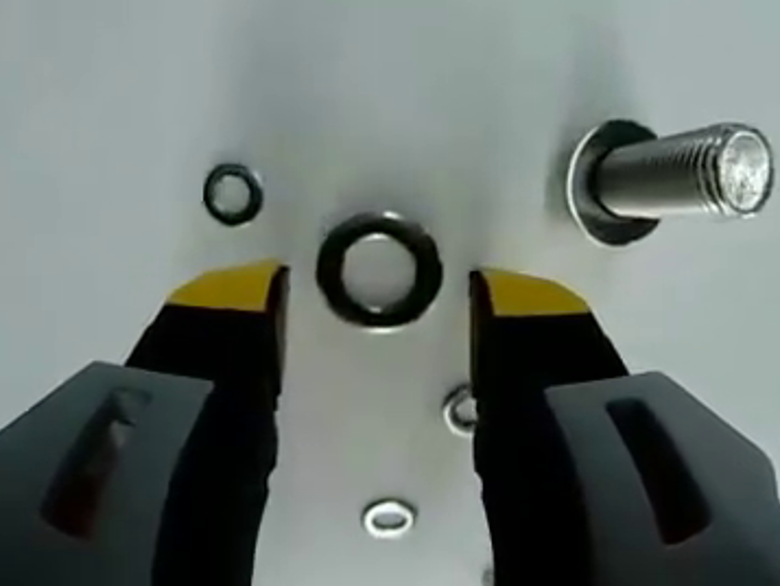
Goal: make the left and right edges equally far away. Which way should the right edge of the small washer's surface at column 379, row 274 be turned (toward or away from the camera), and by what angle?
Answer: turn it 1 degree away from the camera
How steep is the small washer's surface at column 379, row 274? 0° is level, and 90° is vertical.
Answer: 0 degrees
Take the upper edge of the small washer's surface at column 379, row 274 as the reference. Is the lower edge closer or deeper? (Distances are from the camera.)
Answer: deeper
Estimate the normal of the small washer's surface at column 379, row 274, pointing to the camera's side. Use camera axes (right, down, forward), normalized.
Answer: [0.00, 0.23, -0.97]
